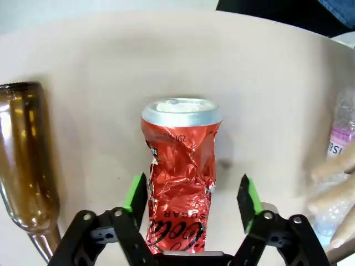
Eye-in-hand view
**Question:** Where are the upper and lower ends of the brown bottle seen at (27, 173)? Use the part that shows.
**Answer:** (20, 82) and (53, 260)

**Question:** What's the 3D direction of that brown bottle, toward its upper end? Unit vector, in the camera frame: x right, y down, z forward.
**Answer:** [0.08, -0.98, -0.21]

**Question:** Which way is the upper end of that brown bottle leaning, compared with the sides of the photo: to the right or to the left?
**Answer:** to the left

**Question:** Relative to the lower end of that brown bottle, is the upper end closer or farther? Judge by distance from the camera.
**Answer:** closer

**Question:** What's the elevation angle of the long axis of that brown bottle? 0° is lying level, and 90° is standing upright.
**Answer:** 2 degrees

